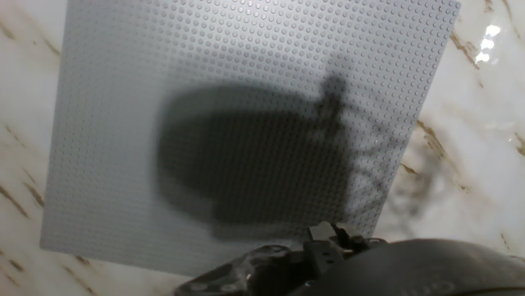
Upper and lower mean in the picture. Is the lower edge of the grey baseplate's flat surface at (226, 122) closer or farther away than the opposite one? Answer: farther away
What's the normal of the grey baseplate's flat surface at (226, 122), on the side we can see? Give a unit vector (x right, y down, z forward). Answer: x=0.05, y=0.28, z=-0.96
